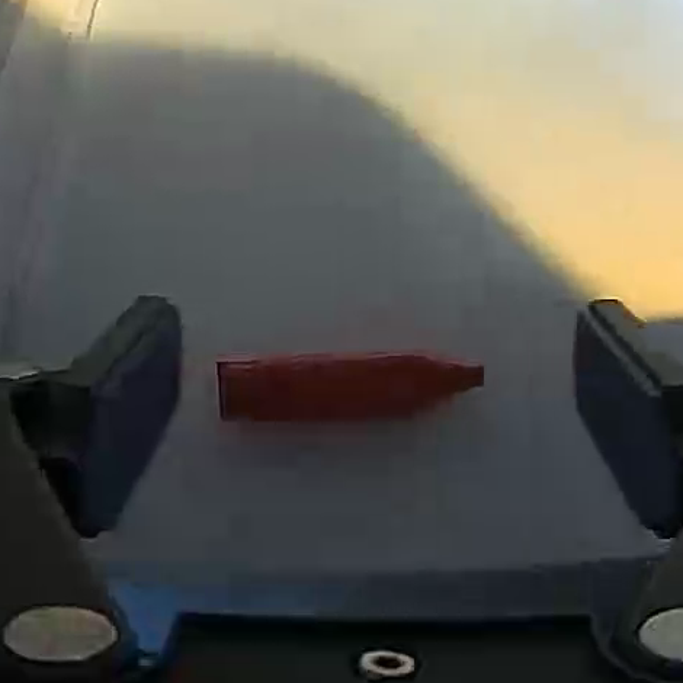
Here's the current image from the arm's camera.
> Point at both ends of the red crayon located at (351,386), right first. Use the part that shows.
(483,377) and (218,392)
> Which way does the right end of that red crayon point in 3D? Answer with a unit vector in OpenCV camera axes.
[0.99, -0.05, 0.14]
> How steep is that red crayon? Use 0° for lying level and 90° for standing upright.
3°.
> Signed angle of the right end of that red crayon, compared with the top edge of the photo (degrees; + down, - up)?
-3
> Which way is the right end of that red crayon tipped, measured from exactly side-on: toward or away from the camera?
Away.
